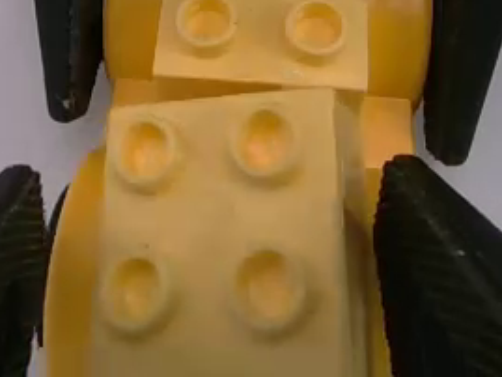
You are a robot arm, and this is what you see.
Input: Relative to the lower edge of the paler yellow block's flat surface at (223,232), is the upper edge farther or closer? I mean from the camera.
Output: Farther
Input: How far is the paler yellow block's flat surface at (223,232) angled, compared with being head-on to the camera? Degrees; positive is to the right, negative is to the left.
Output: -5
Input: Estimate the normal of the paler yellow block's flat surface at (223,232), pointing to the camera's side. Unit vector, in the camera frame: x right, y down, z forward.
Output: x=-0.06, y=-0.24, z=-0.97
